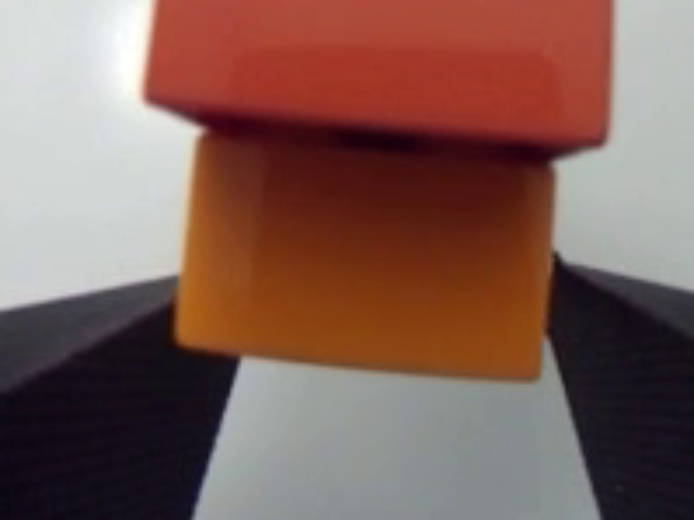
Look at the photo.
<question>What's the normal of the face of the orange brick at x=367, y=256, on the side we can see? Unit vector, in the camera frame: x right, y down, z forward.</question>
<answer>x=-0.07, y=0.13, z=-0.99</answer>
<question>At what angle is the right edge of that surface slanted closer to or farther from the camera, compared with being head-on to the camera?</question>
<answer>closer by 3°</answer>
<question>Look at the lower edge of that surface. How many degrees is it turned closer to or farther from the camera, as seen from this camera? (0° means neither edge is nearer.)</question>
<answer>farther by 7°</answer>
